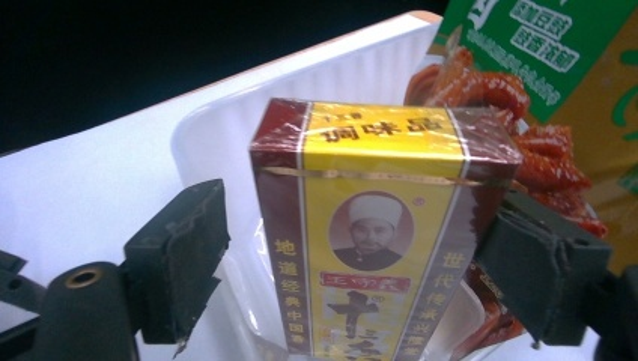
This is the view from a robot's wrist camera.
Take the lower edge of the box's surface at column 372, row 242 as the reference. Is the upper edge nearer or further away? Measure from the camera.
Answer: Nearer.
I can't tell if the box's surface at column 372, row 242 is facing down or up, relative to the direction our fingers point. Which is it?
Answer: Down.
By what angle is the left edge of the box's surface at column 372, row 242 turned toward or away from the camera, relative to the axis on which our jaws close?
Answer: Away by 6°.
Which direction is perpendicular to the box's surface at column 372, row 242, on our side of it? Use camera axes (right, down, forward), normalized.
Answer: x=-0.11, y=0.66, z=-0.75
